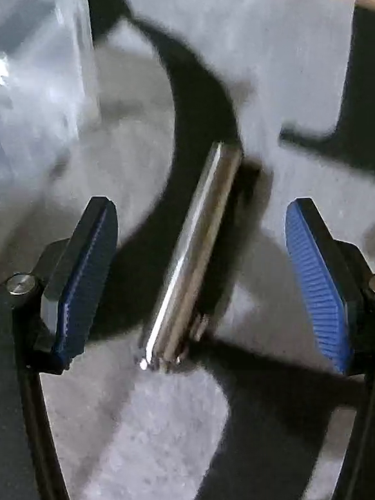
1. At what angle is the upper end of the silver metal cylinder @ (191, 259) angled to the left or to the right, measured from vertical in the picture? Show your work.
Ends: upper (227, 144); lower (153, 372)
Result: 18 deg to the right
